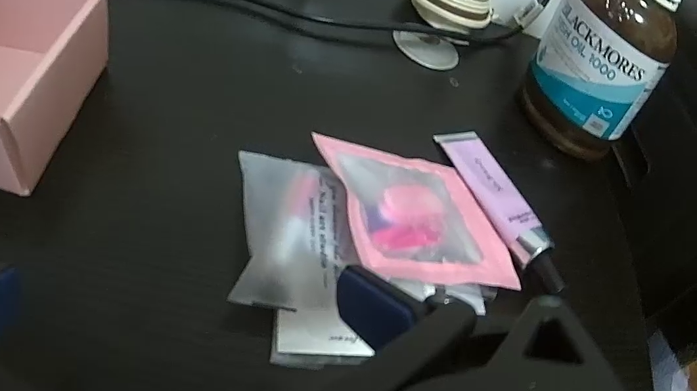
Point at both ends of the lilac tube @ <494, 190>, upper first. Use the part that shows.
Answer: <446, 124> and <537, 258>
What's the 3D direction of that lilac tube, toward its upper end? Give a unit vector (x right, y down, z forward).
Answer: (-0.33, -0.70, 0.63)
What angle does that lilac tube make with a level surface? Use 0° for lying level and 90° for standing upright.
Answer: 9°.
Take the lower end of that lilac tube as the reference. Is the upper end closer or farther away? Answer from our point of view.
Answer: Farther away.
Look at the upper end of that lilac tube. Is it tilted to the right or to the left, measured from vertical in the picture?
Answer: To the left.
